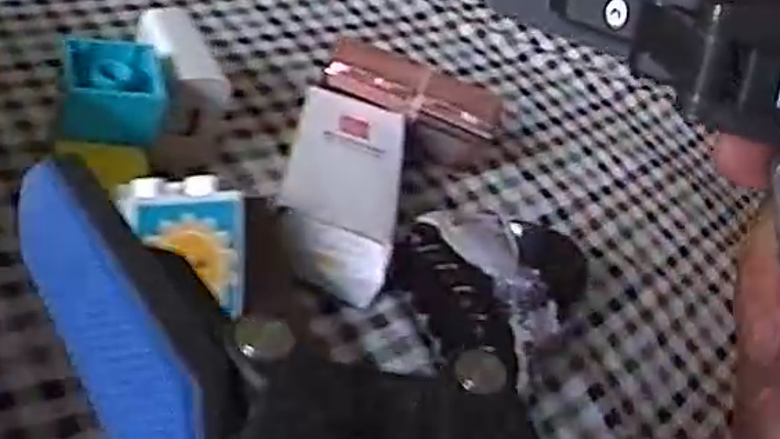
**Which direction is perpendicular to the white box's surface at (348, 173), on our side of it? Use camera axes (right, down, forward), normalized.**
x=0.41, y=-0.72, z=-0.56

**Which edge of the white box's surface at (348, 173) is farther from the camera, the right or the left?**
the right edge

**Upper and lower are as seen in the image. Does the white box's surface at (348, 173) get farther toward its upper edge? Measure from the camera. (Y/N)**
Y

